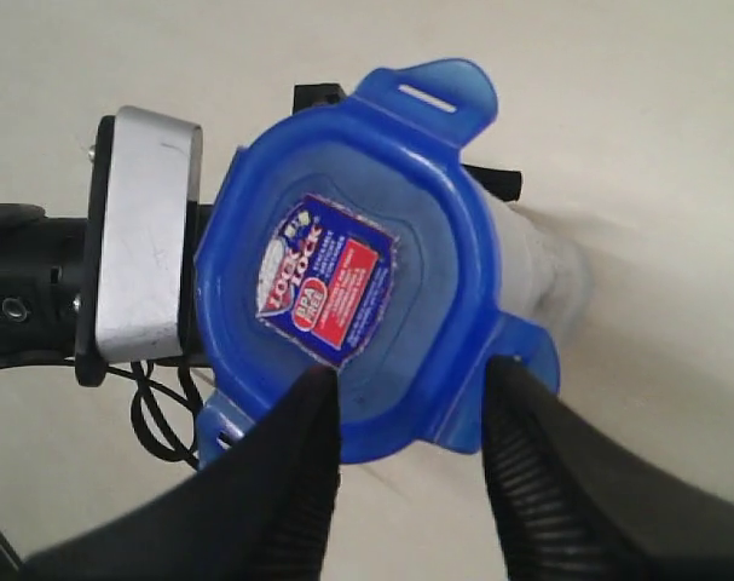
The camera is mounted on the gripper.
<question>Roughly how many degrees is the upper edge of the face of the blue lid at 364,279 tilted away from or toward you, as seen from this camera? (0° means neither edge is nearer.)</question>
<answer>4° toward</answer>
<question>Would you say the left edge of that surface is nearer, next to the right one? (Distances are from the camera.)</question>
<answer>nope</answer>
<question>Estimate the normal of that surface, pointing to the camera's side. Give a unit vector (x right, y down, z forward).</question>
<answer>[-0.50, 0.07, -0.86]</answer>
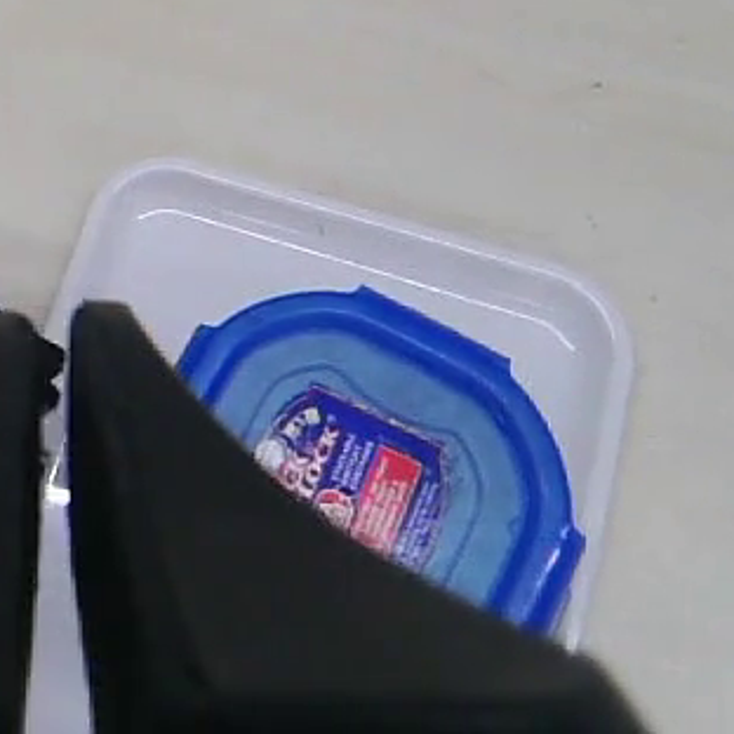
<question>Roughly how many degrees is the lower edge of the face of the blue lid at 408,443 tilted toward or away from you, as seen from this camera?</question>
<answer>9° toward</answer>
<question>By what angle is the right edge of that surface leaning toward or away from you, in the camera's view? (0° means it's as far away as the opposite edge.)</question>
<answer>7° away</answer>
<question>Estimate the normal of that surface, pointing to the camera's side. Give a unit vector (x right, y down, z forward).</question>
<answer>[0.10, -0.20, -0.97]</answer>
